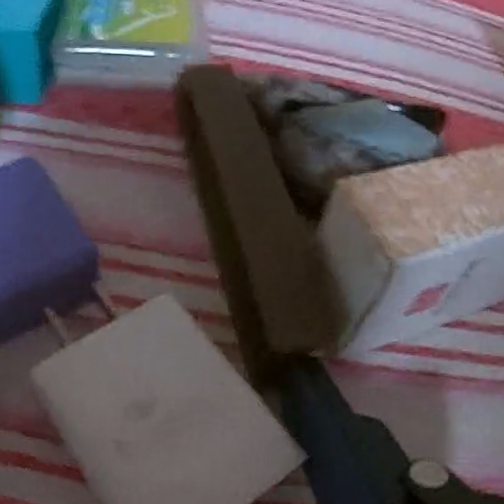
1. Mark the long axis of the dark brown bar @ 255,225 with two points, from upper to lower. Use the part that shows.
196,65 and 307,388
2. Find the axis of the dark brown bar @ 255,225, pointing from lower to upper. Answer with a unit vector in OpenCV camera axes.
[-0.27, -0.82, 0.51]
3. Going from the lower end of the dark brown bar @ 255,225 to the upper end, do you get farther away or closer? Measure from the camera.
Farther away.
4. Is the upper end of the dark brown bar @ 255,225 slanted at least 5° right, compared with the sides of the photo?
No.
